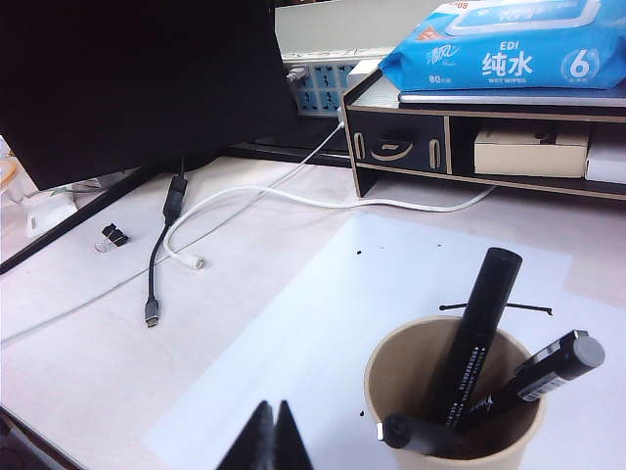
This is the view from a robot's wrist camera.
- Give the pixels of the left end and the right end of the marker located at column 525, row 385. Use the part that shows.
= column 456, row 428 and column 597, row 340
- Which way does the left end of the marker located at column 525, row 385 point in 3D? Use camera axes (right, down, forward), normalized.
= [-0.14, 0.59, 0.79]
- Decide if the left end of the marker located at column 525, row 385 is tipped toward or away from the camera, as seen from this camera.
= Away from the camera.
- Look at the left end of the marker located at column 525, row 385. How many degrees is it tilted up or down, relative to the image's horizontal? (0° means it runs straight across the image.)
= 32 degrees down.
